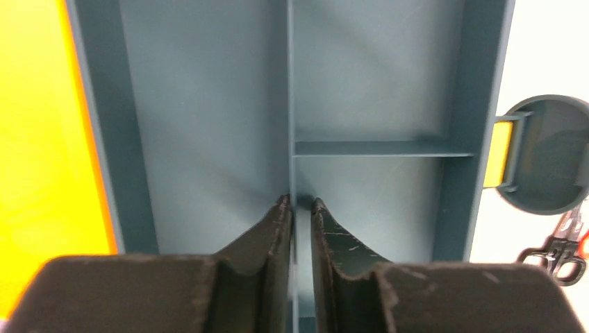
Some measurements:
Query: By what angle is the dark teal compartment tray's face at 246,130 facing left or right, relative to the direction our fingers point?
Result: 2 degrees left.
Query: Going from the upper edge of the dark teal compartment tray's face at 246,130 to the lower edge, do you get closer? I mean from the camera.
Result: No.
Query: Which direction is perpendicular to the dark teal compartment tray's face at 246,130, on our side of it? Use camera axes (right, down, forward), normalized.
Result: x=-0.04, y=0.28, z=-0.96
